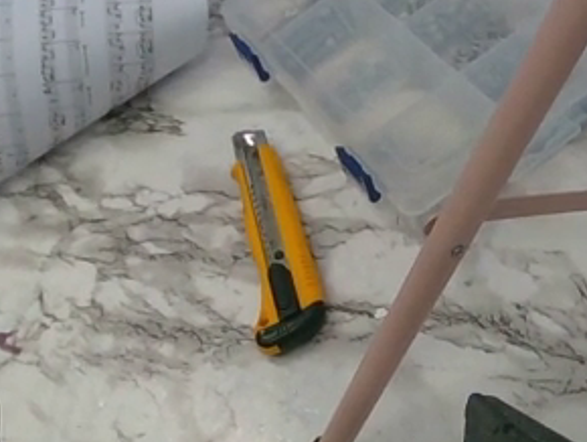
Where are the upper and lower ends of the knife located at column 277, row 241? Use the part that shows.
column 250, row 130 and column 304, row 350
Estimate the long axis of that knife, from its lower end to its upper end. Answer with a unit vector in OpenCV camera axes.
x=-0.21, y=-0.77, z=0.61
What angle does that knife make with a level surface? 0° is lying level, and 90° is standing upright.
1 degree.
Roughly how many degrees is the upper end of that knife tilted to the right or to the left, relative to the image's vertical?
Left by 14 degrees.
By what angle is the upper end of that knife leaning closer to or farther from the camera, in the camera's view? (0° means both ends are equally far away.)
Farther by 37 degrees.
